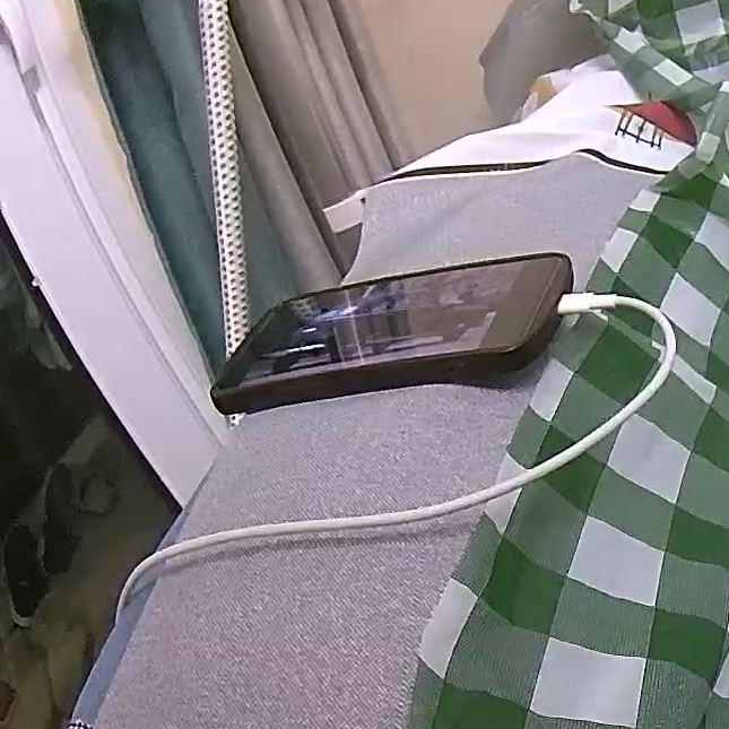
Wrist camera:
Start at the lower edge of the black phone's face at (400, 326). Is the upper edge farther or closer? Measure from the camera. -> Farther
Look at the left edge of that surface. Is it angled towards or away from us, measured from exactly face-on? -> Away from us
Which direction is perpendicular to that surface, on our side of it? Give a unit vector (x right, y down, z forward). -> x=-0.37, y=-0.80, z=-0.47
